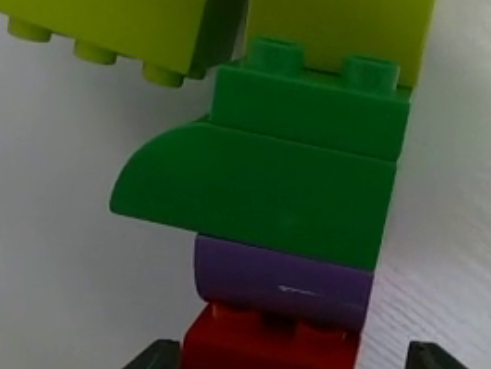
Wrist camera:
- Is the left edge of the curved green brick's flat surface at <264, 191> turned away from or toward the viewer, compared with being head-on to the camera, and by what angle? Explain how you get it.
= Normal (right, down, forward): x=-0.21, y=0.20, z=-0.96
Result: 11° away from the viewer.
